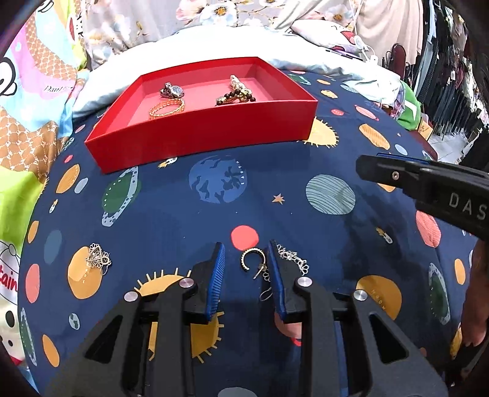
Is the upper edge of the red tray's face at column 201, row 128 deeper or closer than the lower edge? Closer
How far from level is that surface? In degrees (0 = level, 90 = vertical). 89°
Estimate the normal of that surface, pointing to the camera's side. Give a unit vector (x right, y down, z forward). [0.19, 0.80, -0.56]
